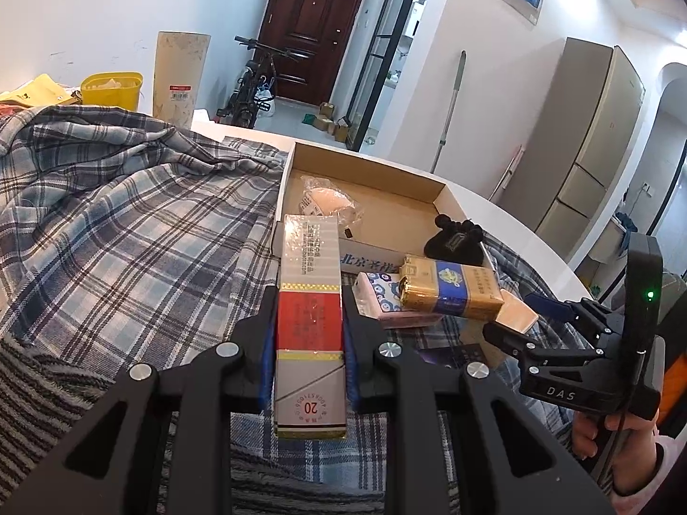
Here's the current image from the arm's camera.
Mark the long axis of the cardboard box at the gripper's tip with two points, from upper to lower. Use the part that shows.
(310, 215) and (309, 439)
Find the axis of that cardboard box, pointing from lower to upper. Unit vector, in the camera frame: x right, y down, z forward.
[-0.06, -0.87, 0.49]
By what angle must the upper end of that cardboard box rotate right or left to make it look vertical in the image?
0°.
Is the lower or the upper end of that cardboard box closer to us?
The lower end.
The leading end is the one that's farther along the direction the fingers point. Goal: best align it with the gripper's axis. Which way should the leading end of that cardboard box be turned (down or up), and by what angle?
Turn it 37° down.
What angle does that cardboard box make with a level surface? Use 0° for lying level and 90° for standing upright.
18°.
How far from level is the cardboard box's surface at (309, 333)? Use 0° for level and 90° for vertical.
22°.
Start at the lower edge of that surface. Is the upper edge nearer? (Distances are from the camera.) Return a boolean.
False
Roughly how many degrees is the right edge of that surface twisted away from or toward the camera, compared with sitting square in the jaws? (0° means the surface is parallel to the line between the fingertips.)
2° away from the camera.
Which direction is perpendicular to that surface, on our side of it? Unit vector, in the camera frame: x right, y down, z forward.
[0.15, -0.50, -0.85]
